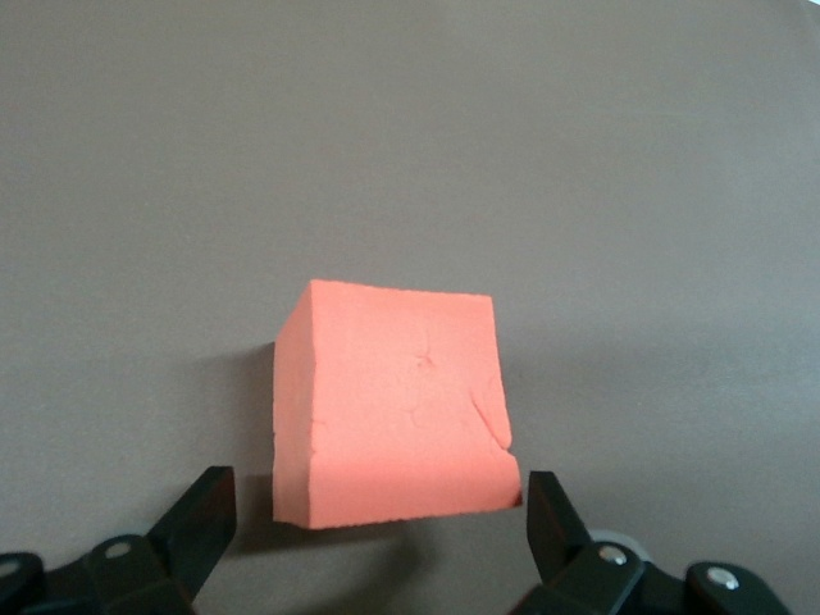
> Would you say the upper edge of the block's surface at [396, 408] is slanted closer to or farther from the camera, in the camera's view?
Farther.
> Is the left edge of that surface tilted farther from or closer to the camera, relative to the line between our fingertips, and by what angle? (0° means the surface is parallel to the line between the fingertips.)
22° closer.
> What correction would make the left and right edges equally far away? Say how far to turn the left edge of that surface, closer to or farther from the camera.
Turn it 20° farther from the camera.
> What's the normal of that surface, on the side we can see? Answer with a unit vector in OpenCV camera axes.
(0.36, -0.36, -0.86)
